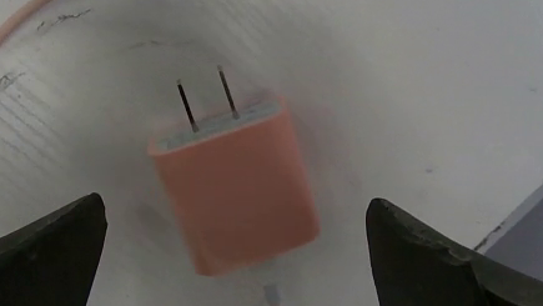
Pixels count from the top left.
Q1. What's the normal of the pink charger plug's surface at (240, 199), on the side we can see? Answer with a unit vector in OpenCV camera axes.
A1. x=0.17, y=0.32, z=-0.93

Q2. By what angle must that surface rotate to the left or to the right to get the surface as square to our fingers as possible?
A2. Turn it to the left by 10 degrees

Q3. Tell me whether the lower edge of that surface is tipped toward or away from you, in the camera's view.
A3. Away from me

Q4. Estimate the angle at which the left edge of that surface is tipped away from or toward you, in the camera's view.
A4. Toward me by 7 degrees

